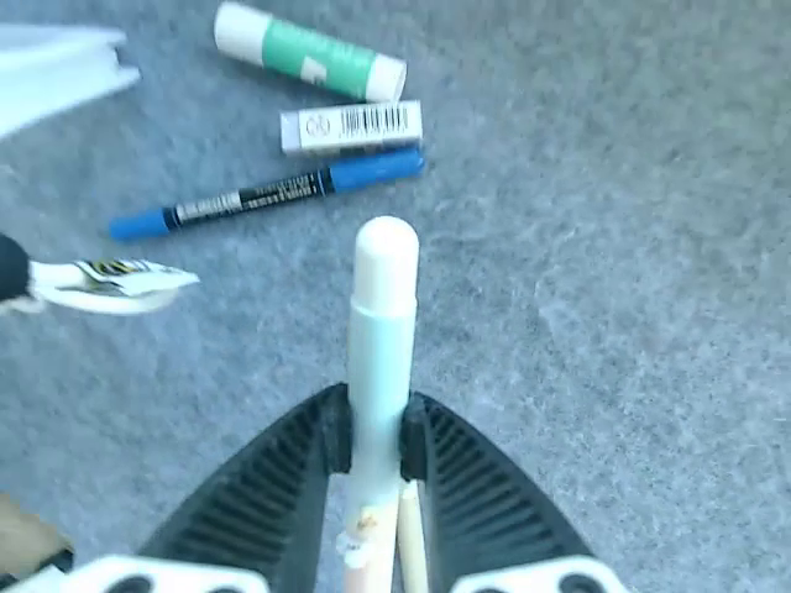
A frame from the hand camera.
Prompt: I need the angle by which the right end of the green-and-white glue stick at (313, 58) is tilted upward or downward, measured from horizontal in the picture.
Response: 19 degrees down

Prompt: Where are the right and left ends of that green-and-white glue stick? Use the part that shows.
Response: (402, 89) and (215, 24)

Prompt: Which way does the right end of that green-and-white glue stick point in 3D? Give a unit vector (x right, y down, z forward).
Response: x=0.94, y=0.33, z=-0.03

